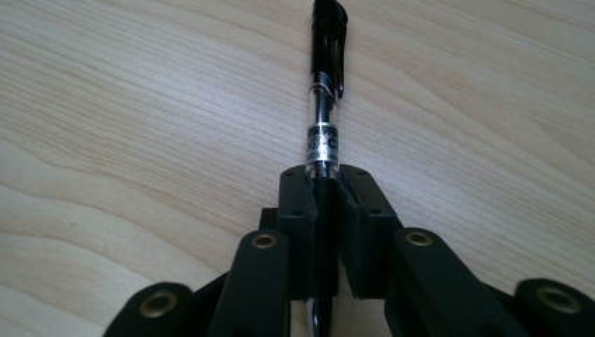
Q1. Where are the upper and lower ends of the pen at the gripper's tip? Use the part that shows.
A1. column 326, row 0 and column 325, row 336

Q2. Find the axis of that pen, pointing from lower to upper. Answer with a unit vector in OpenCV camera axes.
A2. (0.03, -0.95, 0.30)

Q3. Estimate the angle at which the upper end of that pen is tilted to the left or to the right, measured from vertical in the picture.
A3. 0°

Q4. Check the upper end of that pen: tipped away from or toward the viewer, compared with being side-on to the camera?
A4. Away

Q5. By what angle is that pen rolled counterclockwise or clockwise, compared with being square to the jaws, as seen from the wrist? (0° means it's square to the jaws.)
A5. 2° CW

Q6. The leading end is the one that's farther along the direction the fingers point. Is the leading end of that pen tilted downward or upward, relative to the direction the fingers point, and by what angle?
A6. 55° up

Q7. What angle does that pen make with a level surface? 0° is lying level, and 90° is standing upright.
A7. 2°

